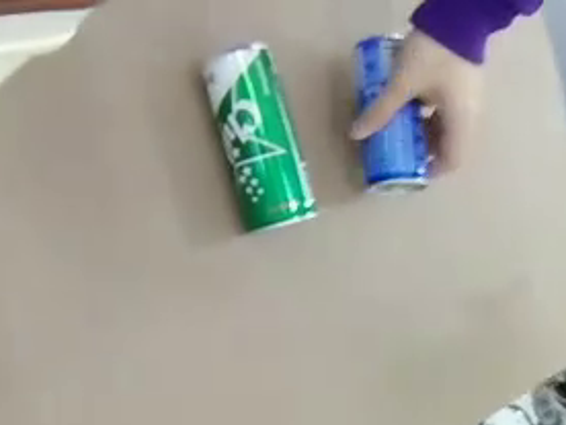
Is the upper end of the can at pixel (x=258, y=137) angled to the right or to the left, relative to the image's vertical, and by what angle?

17° left

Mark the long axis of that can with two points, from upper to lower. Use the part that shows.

(x=230, y=49) and (x=285, y=225)

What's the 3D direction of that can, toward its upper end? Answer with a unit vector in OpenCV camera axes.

[-0.28, -0.96, 0.00]

